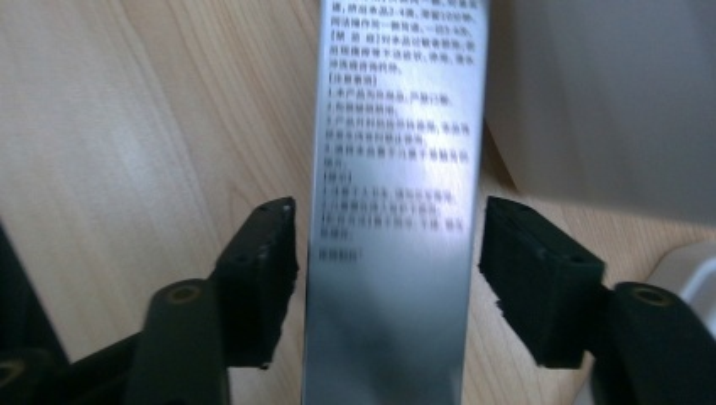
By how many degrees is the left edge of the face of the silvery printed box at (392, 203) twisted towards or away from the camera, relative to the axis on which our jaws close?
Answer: 0°
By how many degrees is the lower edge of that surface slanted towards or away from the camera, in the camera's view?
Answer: away from the camera by 1°
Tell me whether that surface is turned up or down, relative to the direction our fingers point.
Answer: up
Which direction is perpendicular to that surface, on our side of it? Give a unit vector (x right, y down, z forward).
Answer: [0.01, 0.02, -1.00]
